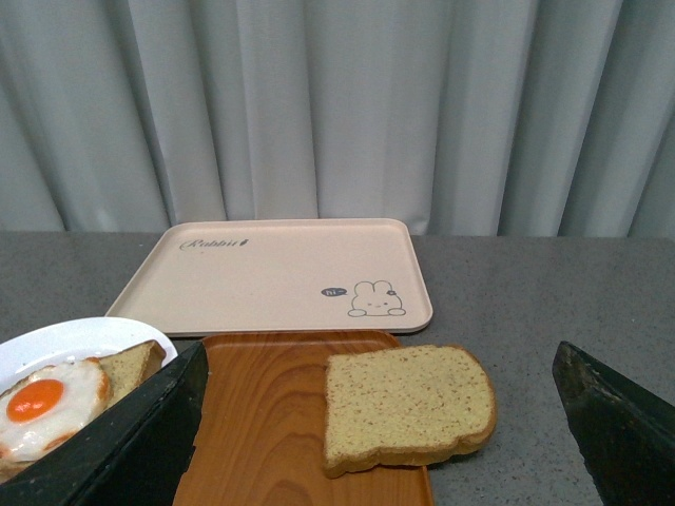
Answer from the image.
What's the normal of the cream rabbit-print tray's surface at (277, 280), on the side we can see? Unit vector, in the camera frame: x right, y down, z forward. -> (-0.02, -0.85, -0.53)
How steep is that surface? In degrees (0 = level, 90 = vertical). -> 1 degree
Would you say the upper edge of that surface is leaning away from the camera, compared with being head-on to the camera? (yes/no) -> Yes
